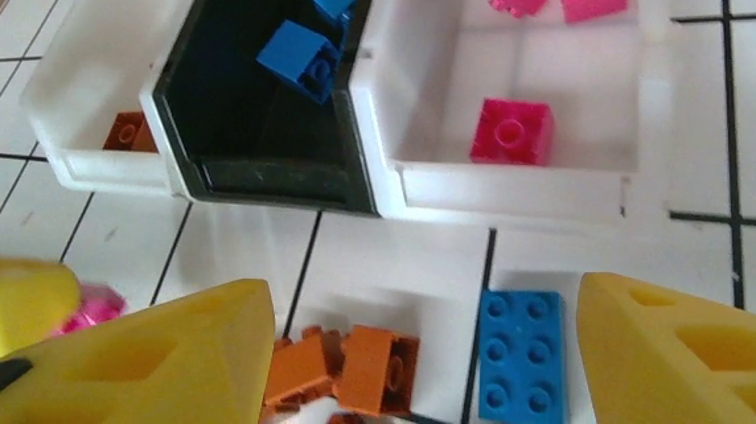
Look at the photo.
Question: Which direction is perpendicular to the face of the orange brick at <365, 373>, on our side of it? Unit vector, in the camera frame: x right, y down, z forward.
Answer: x=-0.43, y=-0.30, z=-0.85

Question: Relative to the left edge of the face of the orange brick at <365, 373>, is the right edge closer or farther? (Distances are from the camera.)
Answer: Closer.

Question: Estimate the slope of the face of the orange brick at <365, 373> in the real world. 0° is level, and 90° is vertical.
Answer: 1°.

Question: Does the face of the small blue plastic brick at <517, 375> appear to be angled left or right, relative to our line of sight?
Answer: Left.

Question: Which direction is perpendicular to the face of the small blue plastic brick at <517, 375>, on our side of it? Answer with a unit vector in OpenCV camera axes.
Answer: x=-0.42, y=-0.31, z=-0.85

